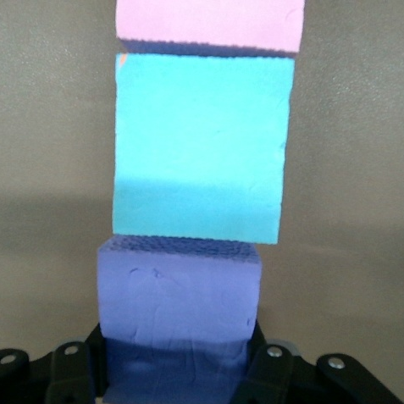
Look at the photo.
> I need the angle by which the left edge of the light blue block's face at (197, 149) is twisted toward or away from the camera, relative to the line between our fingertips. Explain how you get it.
Normal (right, down, forward): x=-0.05, y=0.13, z=-0.99
Line between the fingertips: x=1.00, y=-0.02, z=-0.01
Result: 3° away
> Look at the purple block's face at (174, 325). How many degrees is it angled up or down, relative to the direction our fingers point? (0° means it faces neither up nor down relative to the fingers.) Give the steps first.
Normal (right, down, forward): x=-0.02, y=0.11, z=-0.99
Fingers: x=0.00, y=-0.07, z=1.00
Result: 2° down
